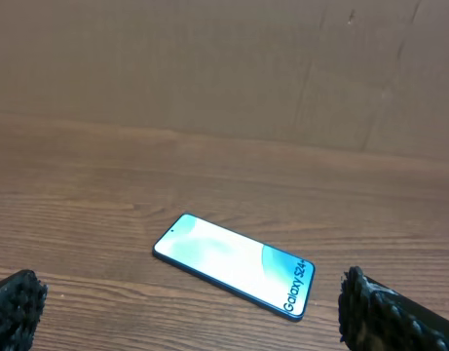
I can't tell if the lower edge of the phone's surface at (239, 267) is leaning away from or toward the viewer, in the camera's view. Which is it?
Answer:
toward
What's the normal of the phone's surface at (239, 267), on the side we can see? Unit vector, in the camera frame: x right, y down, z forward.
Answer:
x=0.12, y=-0.84, z=-0.53
